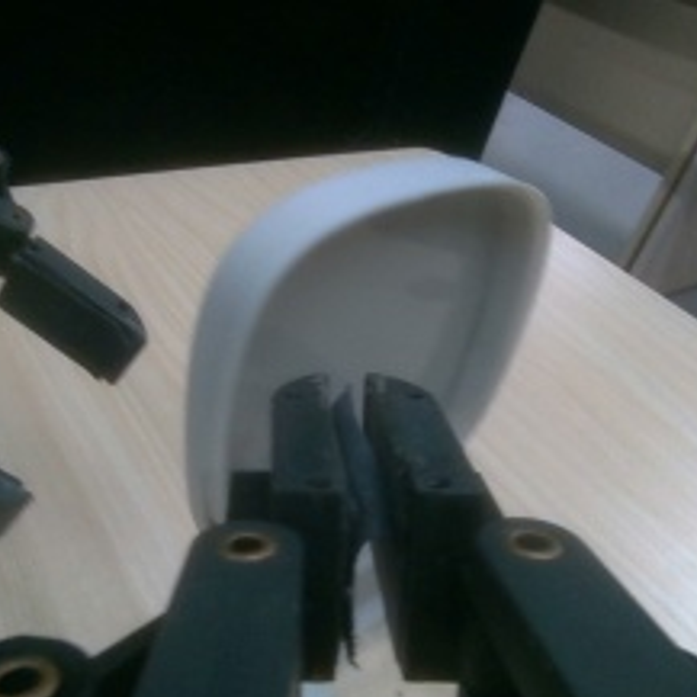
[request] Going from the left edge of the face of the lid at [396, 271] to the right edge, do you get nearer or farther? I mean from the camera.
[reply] Farther
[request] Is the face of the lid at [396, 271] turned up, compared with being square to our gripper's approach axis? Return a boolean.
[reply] False
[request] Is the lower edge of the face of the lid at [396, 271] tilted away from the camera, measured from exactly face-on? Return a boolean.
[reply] True
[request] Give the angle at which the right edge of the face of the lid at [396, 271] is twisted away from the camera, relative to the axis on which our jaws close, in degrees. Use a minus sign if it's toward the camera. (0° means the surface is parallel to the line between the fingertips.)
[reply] 30
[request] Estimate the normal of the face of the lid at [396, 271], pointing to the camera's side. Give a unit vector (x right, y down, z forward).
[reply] (0.55, 0.67, -0.50)
